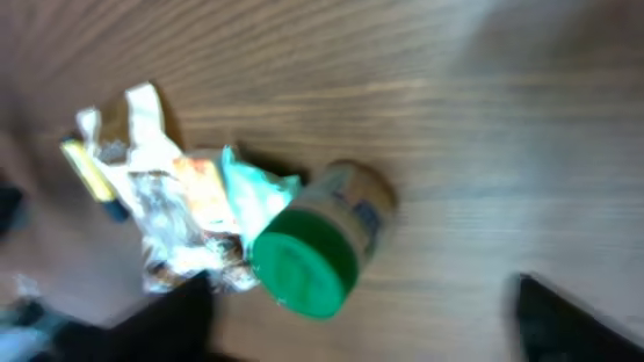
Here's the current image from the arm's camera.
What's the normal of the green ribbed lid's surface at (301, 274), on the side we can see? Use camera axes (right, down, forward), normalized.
[-0.52, 0.49, -0.70]
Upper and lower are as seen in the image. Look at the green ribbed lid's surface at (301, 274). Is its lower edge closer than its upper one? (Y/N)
N
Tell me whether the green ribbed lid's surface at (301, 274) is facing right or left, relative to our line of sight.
left
